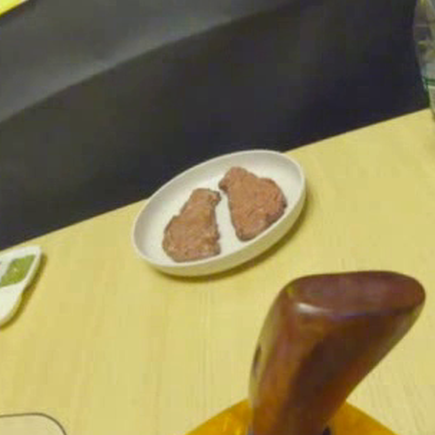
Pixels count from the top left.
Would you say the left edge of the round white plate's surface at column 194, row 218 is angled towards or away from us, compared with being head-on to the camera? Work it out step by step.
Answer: Normal (right, down, forward): (-0.42, -0.72, -0.55)
Result: away
